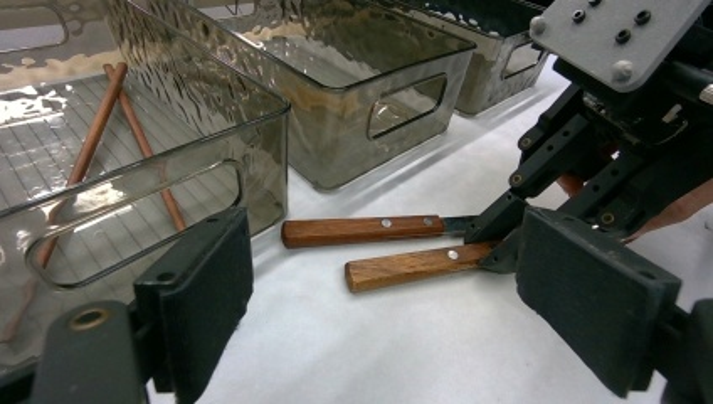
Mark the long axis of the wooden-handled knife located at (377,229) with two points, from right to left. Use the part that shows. (475,223) and (281,235)
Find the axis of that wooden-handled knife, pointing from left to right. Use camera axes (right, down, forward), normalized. (0.97, -0.04, 0.23)
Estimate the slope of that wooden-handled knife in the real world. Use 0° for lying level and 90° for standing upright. 1°
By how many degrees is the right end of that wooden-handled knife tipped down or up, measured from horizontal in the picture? Up by 3°
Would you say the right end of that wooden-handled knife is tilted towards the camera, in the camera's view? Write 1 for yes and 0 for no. 0
